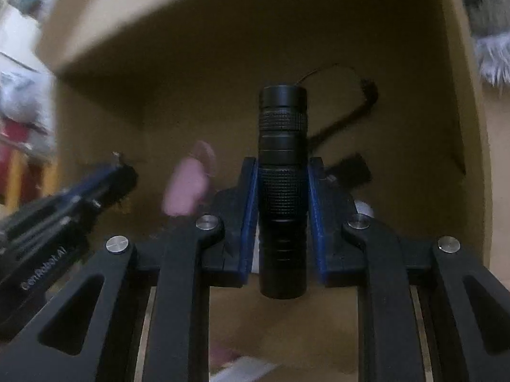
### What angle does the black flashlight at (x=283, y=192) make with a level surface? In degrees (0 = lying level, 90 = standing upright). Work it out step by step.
Ends: lower (x=283, y=299); upper (x=283, y=84)
Axis, upper to lower (right, down, forward): [-0.01, 0.99, 0.12]
Up: [-0.52, -0.18, -0.83]
Result: 16°

